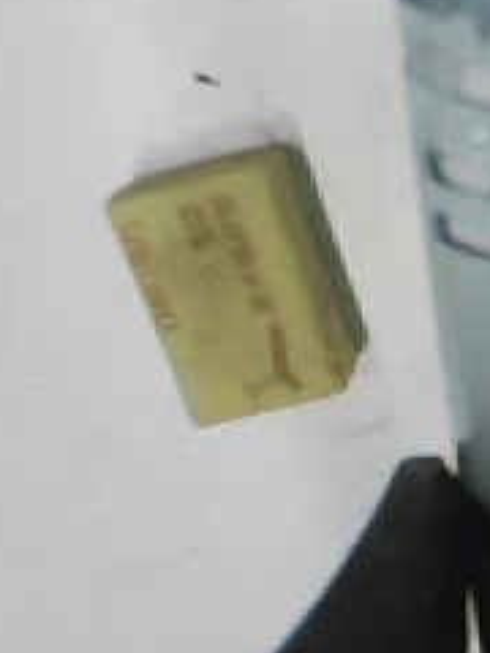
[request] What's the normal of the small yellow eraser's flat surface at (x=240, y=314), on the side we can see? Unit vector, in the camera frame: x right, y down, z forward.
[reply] [-0.32, 0.44, -0.84]
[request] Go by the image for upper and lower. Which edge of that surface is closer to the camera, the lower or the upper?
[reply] Upper.
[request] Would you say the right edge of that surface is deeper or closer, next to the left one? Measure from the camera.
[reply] Closer.
